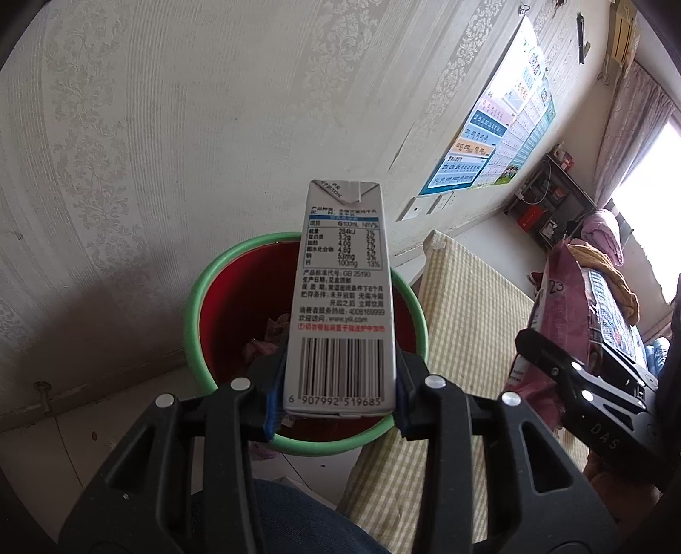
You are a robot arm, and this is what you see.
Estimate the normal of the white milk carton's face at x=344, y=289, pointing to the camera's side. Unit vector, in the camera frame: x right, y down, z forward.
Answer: x=0.00, y=-0.42, z=-0.91
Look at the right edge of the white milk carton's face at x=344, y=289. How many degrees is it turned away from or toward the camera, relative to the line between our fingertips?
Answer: toward by 1 degree
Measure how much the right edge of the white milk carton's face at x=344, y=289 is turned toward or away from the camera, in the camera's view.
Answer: away by 1 degree
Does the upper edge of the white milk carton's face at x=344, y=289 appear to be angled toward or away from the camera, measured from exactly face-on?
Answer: away
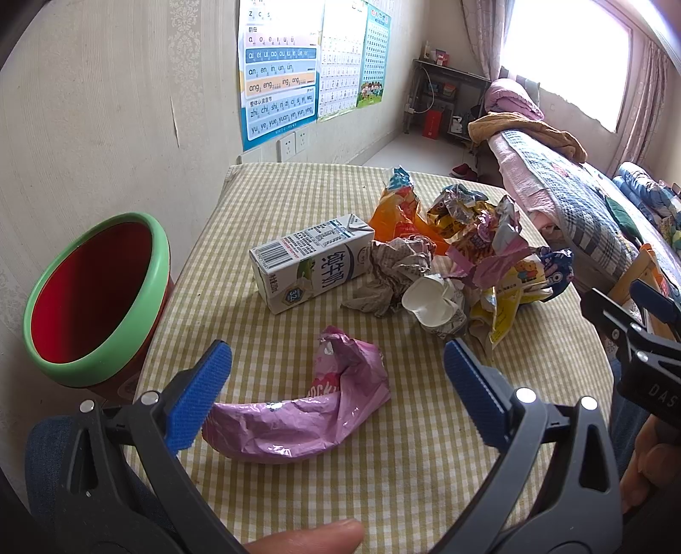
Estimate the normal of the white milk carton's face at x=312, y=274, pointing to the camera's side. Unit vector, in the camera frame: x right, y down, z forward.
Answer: x=0.57, y=0.59, z=-0.57
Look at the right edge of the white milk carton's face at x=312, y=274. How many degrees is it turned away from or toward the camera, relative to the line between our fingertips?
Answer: away by 35 degrees
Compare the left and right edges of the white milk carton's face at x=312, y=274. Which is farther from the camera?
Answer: right
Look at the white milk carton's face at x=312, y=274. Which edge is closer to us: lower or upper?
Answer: upper
